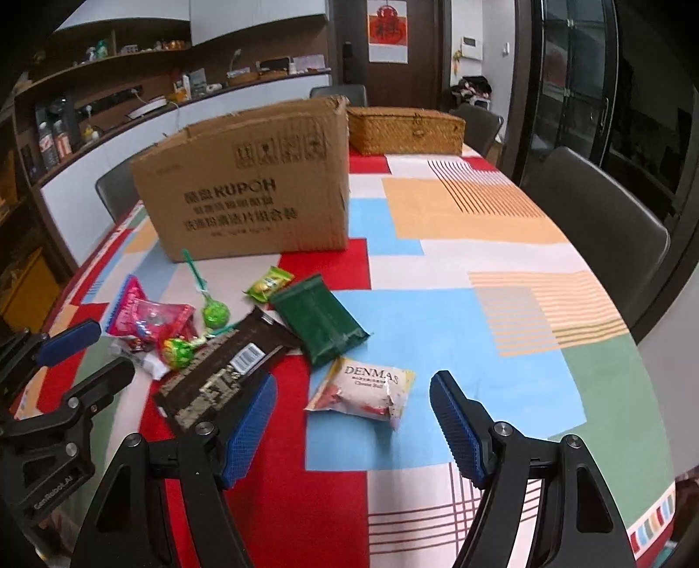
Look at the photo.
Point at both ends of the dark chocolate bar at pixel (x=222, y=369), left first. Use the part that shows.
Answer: (x=165, y=420) and (x=282, y=318)
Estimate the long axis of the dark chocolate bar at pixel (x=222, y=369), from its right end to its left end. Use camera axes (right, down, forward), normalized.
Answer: (-0.65, 0.55, -0.53)
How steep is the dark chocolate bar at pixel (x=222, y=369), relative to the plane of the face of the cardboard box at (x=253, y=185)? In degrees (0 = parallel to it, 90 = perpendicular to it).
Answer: 50°
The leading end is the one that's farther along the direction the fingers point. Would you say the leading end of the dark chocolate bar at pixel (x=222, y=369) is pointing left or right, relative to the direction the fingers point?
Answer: right
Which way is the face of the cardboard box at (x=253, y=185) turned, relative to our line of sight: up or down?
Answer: down
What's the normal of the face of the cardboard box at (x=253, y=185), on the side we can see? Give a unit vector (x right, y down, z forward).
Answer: (-0.01, 0.73, -0.68)
